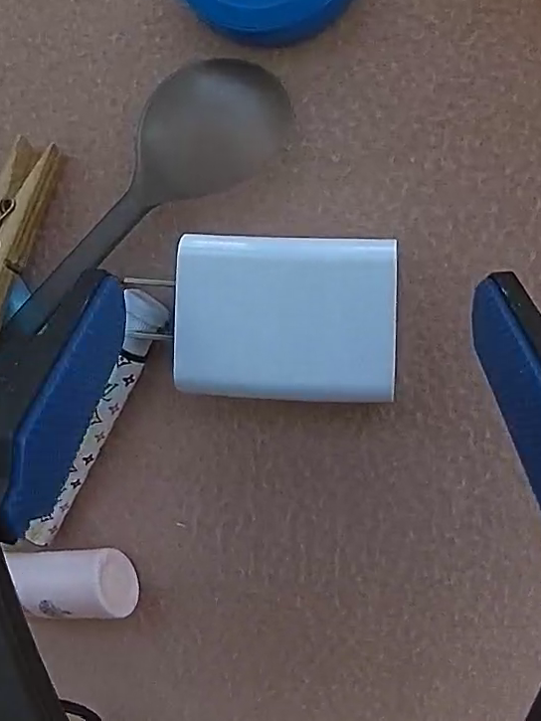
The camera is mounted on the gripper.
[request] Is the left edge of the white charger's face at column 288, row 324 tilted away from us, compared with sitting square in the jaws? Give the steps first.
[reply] Normal (right, down, forward): (-0.19, 0.13, -0.97)
Line between the fingertips: (1.00, 0.01, -0.04)
Result: Yes.
